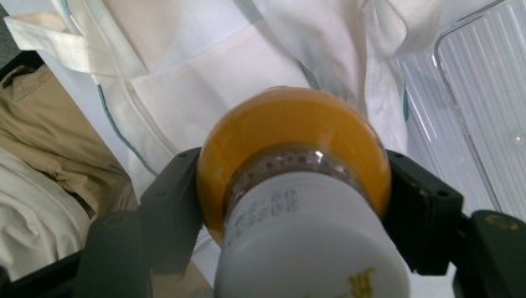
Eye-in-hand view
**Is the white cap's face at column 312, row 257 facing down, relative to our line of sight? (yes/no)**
yes

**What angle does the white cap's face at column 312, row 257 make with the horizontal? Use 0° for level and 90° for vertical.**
7 deg

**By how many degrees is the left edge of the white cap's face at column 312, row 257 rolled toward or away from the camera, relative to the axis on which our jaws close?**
2 deg away from the camera

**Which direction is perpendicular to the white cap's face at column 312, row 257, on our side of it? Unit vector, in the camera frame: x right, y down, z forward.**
x=-0.03, y=0.11, z=-0.99

